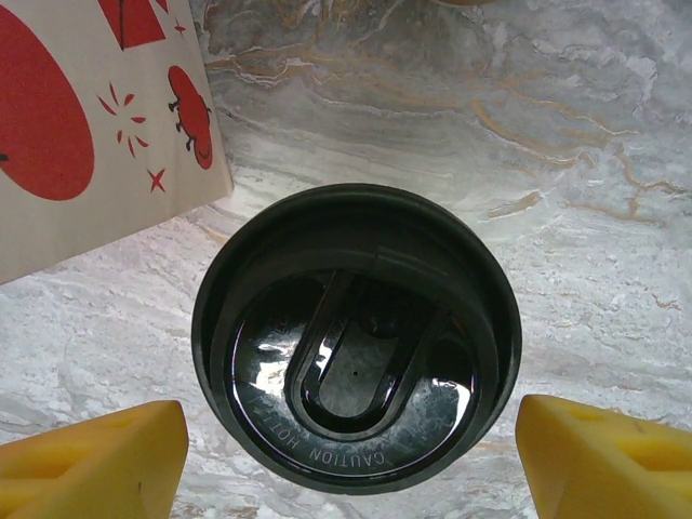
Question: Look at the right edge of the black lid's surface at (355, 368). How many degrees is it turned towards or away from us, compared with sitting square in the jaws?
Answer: 1° towards

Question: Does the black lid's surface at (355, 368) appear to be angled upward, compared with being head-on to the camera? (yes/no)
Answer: no

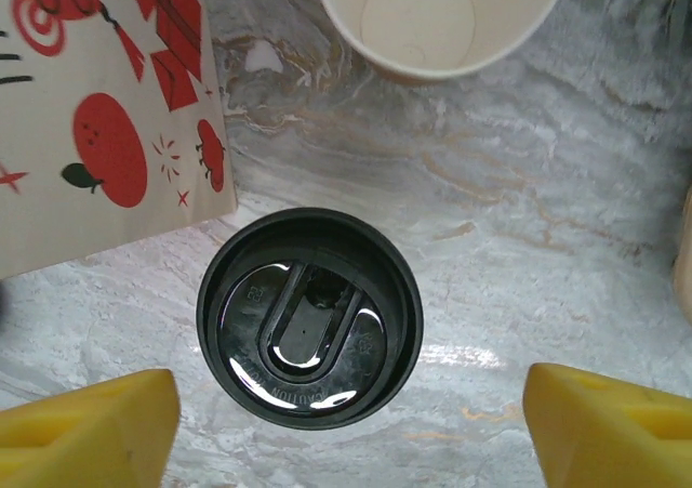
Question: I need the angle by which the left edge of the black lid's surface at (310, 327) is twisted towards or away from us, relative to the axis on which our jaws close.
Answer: 4° away

